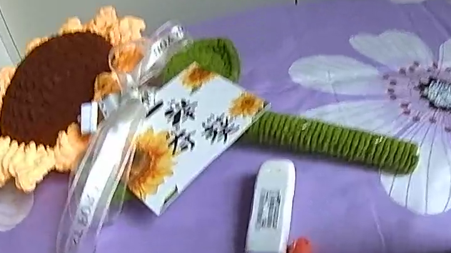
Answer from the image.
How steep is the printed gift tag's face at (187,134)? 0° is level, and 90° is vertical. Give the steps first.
Normal (right, down, forward): [-0.18, -0.65, -0.74]
Up: [-0.22, -0.73, -0.65]
Result: 7 degrees.

